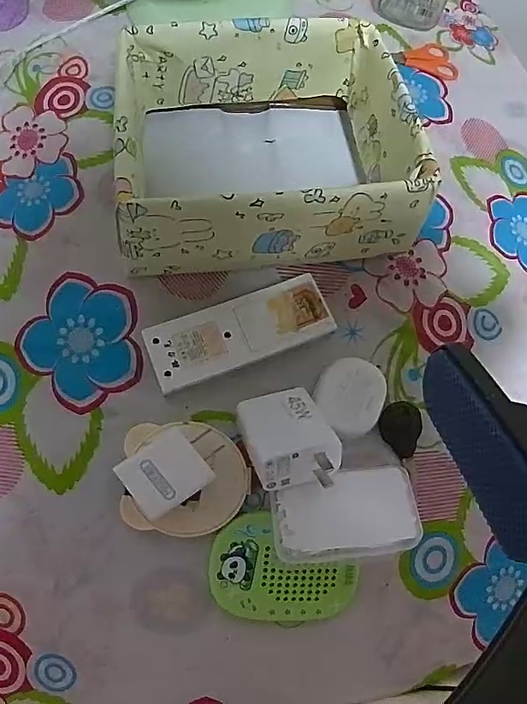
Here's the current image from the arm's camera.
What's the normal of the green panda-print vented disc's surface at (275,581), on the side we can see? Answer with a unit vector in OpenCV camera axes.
x=0.15, y=-0.30, z=-0.94
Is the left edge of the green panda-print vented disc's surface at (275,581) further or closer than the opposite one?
Closer
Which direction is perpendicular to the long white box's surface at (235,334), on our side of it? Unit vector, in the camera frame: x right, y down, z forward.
x=0.14, y=-0.26, z=-0.96
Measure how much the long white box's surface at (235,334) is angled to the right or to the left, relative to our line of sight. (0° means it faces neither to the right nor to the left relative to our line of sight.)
Right by 5°
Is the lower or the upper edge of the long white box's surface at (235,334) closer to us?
Lower
